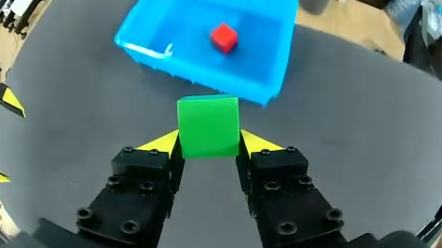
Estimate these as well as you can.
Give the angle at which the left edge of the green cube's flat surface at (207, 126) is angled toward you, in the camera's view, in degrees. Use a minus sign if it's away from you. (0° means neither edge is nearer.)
4
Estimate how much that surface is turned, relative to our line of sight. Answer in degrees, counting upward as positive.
-13
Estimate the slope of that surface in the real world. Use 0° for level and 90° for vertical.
23°
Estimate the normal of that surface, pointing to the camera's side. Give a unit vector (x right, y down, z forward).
[0.14, 0.21, -0.97]
